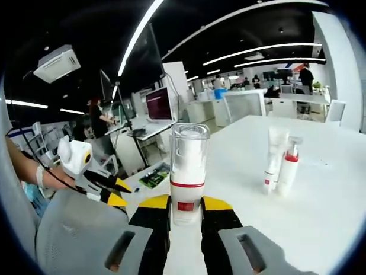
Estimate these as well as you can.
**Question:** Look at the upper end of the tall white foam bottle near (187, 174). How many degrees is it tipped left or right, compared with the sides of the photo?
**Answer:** 4° right

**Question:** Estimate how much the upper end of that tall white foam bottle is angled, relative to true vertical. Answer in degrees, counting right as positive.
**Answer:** 17

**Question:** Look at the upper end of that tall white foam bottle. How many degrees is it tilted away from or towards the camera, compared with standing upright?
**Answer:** 6° away from the camera

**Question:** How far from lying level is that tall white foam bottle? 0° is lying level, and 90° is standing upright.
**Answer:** 72°

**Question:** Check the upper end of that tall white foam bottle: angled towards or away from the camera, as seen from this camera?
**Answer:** towards the camera

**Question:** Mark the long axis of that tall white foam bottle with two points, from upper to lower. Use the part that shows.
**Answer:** (190, 123) and (183, 225)

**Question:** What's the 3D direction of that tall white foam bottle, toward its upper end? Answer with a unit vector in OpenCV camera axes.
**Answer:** (0.04, -0.98, -0.19)

